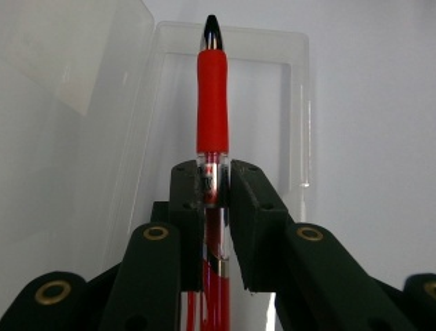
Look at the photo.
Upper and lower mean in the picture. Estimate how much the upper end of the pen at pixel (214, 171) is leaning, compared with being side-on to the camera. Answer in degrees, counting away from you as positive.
7

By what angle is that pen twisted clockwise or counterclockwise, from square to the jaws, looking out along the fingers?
CCW by 1°

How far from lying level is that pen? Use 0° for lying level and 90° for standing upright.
13°

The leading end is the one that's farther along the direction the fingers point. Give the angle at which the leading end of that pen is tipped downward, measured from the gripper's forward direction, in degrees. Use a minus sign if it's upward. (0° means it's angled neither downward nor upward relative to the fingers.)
-65

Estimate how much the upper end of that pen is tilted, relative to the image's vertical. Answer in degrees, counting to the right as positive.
-1

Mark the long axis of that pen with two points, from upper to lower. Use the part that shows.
(210, 15) and (217, 330)

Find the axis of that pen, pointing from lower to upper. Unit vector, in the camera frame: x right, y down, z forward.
x=-0.02, y=-0.99, z=0.12

